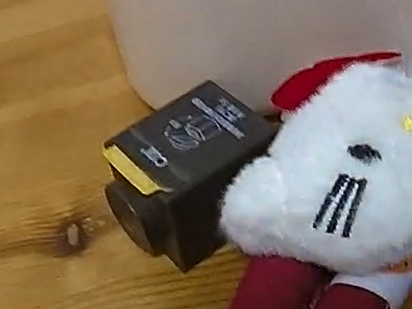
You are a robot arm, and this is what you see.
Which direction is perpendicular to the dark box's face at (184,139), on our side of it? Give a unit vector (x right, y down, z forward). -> (-0.12, -0.69, -0.72)
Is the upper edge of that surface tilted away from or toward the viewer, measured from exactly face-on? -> Away
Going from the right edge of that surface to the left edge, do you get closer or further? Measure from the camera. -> Further
